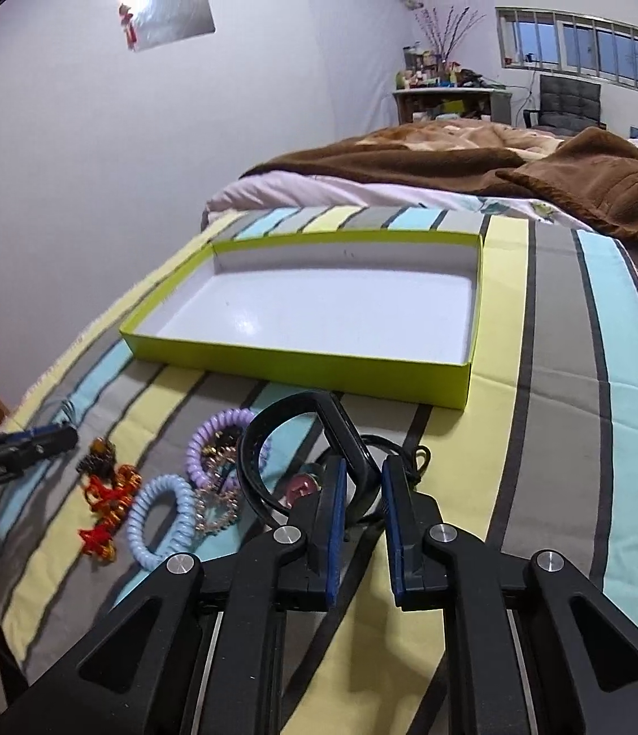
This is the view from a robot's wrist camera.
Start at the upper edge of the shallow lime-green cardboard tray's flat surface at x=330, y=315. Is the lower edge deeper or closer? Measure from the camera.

closer

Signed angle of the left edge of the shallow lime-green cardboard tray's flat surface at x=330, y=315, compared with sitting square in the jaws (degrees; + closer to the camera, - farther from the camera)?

-9

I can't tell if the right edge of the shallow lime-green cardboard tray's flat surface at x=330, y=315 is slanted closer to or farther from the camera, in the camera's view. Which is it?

closer

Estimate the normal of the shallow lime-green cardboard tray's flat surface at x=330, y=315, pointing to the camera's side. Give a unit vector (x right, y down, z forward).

(-0.24, -0.69, -0.68)

